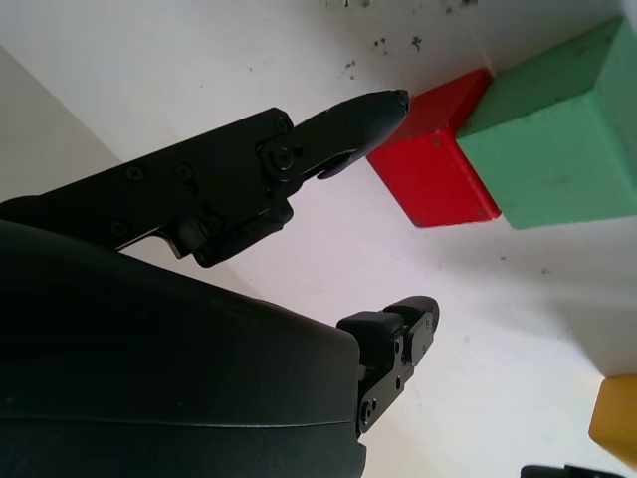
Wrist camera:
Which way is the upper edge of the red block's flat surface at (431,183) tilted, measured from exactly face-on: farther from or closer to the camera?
closer
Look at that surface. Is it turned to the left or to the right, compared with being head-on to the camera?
left
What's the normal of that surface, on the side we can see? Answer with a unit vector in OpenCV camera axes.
(-0.57, 0.70, -0.43)
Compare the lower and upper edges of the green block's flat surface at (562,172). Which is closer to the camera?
upper
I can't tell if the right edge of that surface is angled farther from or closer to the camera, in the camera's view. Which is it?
closer
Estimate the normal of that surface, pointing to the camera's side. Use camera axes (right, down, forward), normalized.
(-0.54, 0.72, -0.44)
